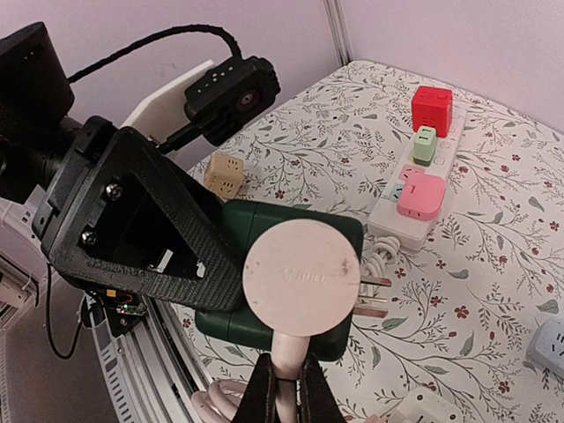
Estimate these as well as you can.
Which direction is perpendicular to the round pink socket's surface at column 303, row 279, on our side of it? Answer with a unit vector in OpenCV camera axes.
[-0.03, -0.33, -0.94]
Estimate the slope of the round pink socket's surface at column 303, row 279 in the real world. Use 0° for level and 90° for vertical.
25 deg
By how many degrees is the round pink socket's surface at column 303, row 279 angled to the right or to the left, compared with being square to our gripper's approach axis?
Left by 1 deg
